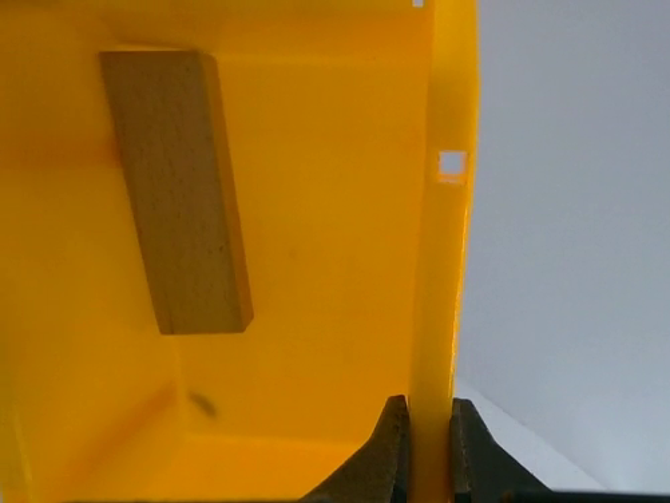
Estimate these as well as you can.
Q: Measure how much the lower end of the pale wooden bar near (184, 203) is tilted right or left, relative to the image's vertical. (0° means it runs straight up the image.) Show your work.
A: Ends: lower (206, 337); upper (158, 49)
Result: Right by 9 degrees.
